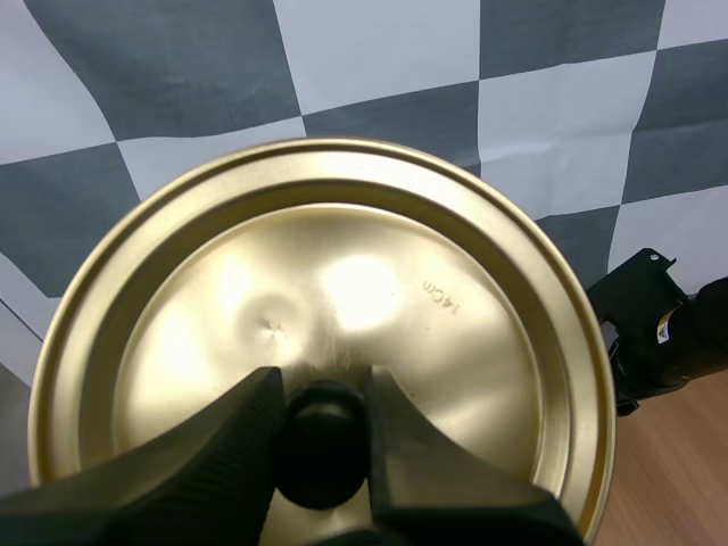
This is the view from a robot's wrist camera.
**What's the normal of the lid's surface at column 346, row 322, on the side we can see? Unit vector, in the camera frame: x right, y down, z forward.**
(0.02, -0.10, -0.99)

